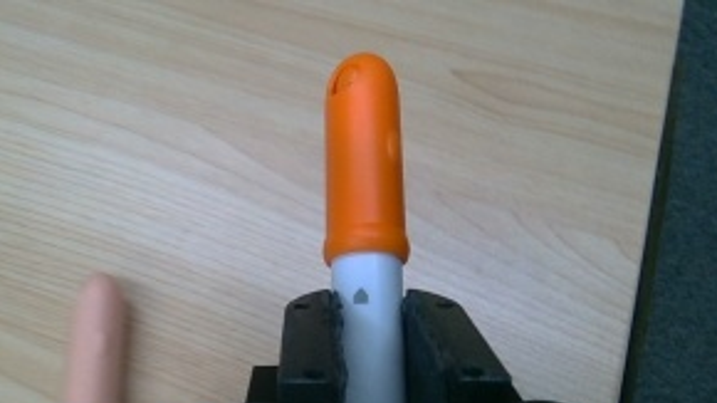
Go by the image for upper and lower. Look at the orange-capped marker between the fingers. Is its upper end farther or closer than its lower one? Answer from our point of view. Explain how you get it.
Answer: Ends: upper x=364, y=52; lower x=367, y=262
Axis, lower to upper (right, down, forward): x=-0.01, y=-0.92, z=0.40
Result: farther
